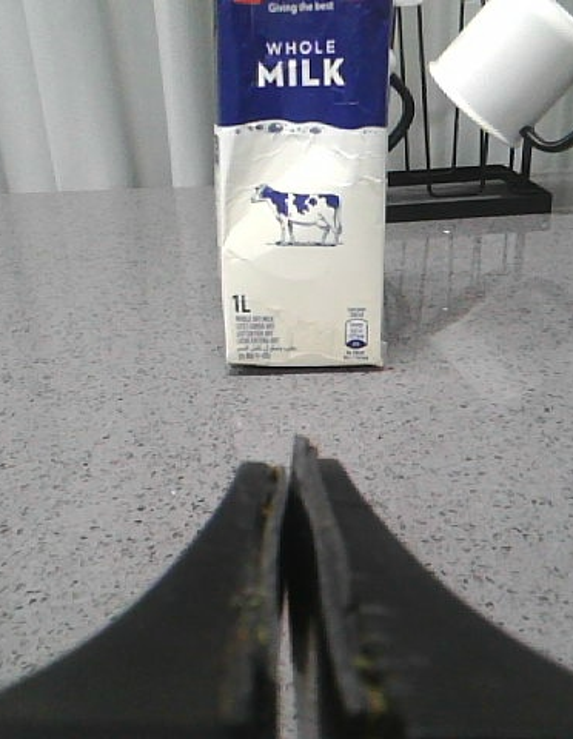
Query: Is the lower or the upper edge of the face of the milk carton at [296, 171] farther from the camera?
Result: the lower edge
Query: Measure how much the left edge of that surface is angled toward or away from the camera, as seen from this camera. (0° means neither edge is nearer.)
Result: 4 deg away from the camera
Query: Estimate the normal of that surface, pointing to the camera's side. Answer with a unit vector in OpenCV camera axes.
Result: x=-0.08, y=0.40, z=-0.91
